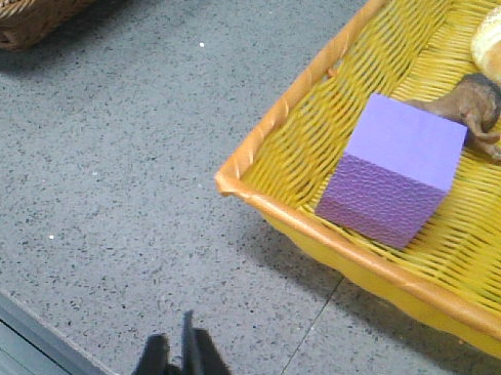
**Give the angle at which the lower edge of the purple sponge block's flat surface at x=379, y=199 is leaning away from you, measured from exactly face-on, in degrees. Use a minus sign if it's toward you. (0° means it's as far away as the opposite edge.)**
42

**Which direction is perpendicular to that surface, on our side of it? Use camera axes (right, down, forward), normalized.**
x=-0.38, y=0.64, z=-0.67

